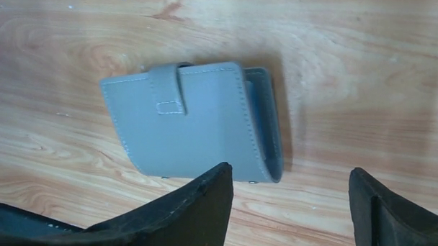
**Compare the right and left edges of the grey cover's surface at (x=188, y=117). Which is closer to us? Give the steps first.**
Normal (right, down, forward): x=-0.50, y=0.39, z=-0.77
Result: The right edge

